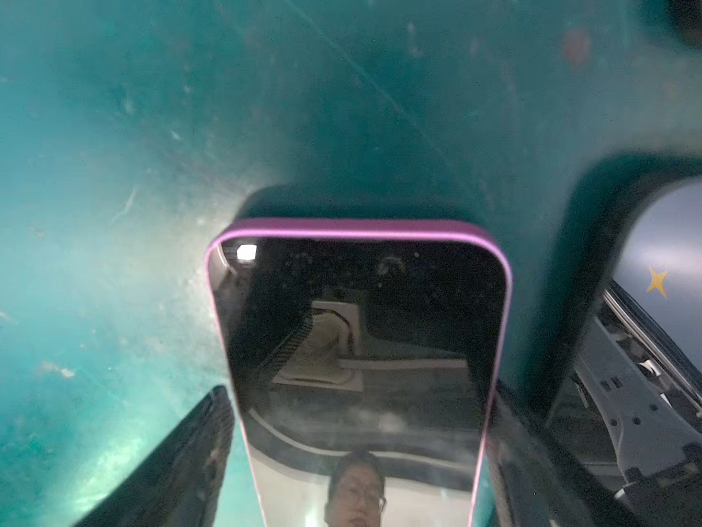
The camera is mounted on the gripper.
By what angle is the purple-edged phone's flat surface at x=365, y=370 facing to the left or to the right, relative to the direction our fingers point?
to the left by 5 degrees

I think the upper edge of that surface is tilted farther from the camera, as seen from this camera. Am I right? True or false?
false

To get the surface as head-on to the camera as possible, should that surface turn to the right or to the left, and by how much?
turn it to the right by 3 degrees

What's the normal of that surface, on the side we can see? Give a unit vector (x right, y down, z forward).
x=-0.08, y=0.45, z=-0.89

